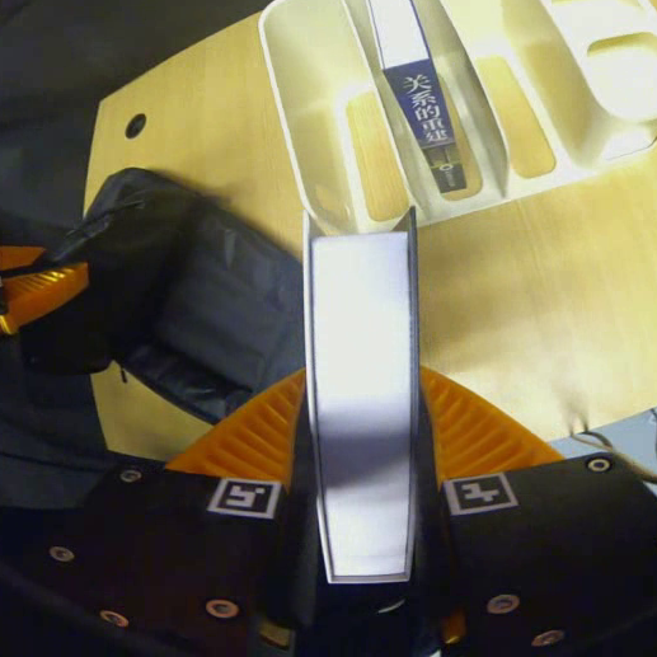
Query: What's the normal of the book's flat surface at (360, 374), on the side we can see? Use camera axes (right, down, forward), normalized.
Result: [-0.23, 0.08, -0.97]
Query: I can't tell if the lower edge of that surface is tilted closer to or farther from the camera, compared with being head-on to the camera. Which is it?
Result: Farther from the camera
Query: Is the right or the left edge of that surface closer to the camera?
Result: The right edge
